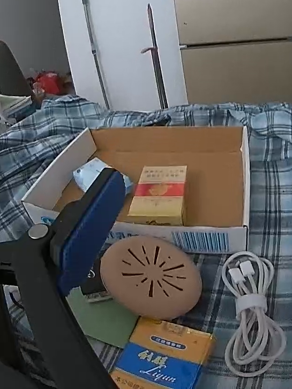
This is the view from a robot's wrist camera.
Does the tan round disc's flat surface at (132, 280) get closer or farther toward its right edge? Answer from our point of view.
Farther
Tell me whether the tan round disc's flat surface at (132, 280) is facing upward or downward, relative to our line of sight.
Up
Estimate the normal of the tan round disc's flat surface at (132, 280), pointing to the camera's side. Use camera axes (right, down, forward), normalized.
[0.24, -0.74, -0.63]
